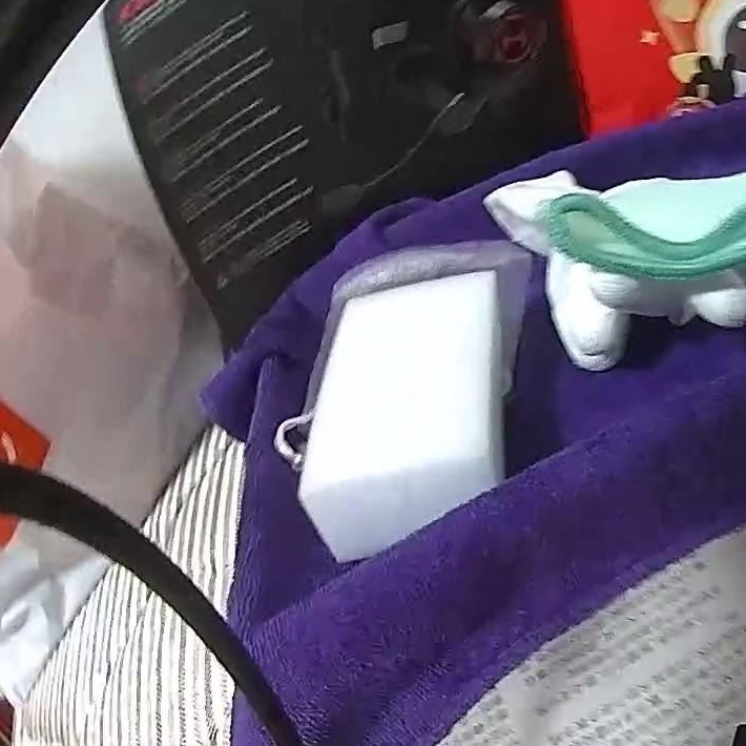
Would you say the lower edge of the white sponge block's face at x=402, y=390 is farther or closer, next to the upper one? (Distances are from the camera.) Closer.
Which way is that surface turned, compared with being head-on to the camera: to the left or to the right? Left.
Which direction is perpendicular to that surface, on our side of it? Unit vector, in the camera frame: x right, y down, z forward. x=-0.33, y=-0.76, z=-0.57
